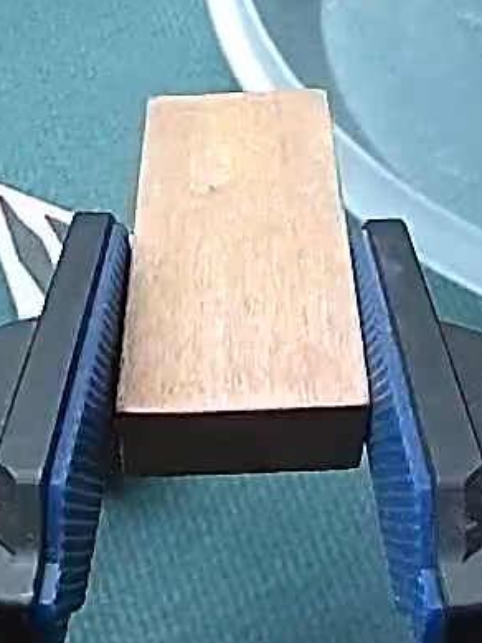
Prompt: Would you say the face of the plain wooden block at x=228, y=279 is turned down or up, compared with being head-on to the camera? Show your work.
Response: Normal (right, down, forward): (-0.08, -0.62, -0.78)
Result: up

